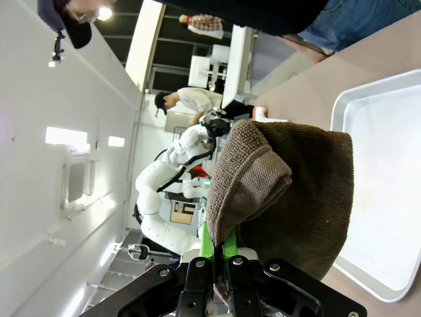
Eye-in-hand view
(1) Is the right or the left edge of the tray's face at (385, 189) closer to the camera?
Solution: right
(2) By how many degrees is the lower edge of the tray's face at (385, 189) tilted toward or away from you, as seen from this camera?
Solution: toward by 6°
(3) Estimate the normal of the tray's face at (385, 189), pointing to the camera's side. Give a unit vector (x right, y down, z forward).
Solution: x=-0.98, y=-0.14, z=-0.12
